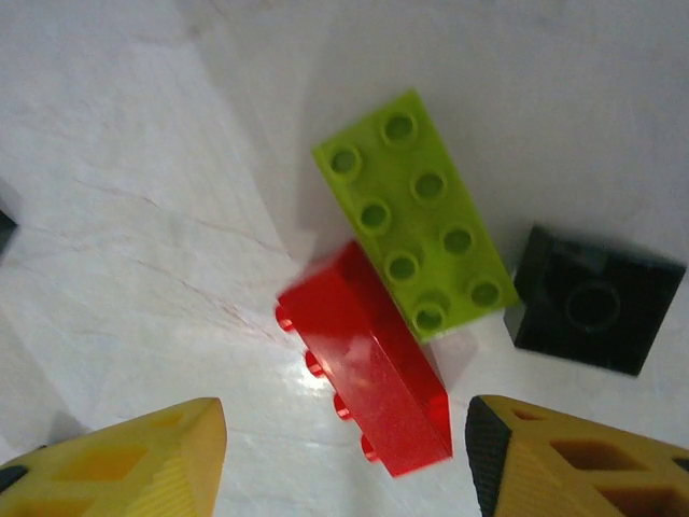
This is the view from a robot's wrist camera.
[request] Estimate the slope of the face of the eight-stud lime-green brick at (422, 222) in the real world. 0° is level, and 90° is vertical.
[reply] 3 degrees
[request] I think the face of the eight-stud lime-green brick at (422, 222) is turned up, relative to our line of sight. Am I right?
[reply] nope
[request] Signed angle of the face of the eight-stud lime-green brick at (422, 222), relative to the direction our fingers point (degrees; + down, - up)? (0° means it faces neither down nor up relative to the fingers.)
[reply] -13
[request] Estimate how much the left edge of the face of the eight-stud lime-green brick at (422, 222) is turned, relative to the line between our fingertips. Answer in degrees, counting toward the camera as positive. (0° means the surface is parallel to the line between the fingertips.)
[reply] -8
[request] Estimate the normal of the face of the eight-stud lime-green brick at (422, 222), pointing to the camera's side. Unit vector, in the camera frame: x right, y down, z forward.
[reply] [-0.14, 0.23, -0.96]
